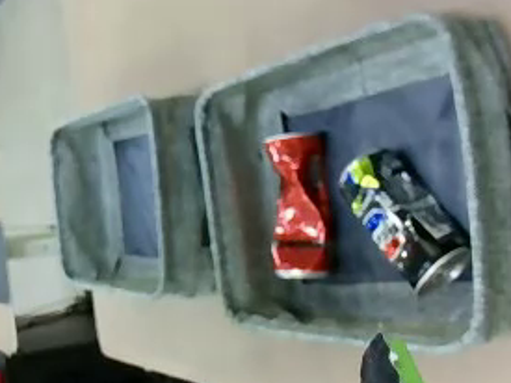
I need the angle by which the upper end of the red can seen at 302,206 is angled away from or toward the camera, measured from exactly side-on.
2° toward
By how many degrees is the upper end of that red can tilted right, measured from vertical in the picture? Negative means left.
0
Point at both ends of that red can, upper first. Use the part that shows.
301,133 and 301,279
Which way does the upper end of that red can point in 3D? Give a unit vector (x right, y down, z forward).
(-0.01, -1.00, -0.01)
